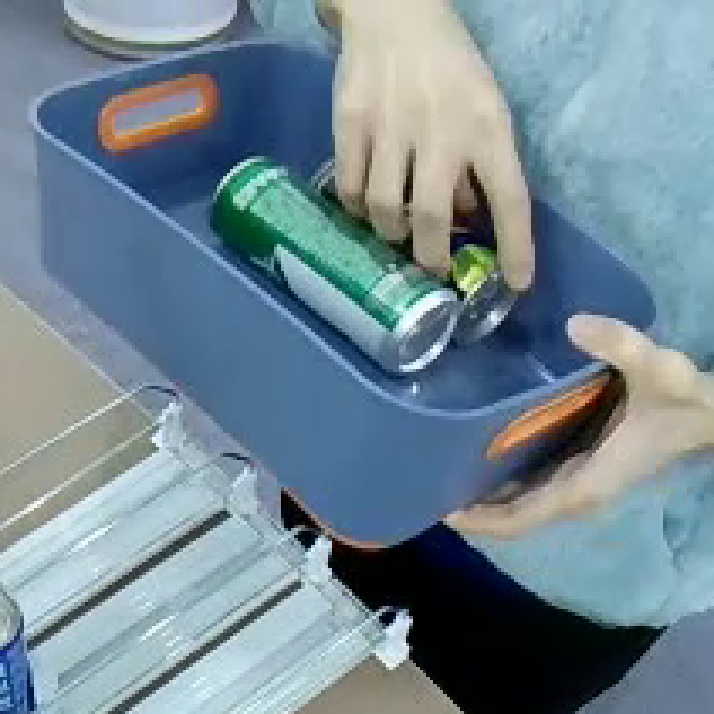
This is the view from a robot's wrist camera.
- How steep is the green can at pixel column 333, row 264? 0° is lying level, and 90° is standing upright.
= 0°
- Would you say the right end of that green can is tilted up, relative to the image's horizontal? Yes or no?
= no
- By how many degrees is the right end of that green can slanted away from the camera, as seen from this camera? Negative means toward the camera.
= -28
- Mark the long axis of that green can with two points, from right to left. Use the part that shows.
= column 440, row 352 and column 222, row 180
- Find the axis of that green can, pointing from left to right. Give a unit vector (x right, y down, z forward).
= [0.69, 0.60, -0.41]
